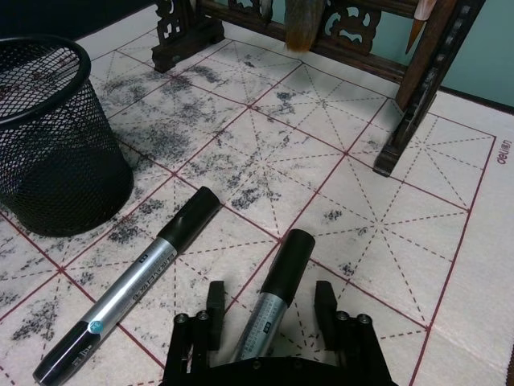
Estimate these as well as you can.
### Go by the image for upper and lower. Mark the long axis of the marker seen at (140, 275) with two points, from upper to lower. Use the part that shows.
(214, 194) and (41, 385)

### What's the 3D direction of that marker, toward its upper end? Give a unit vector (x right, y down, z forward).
x=0.54, y=-0.67, z=0.51

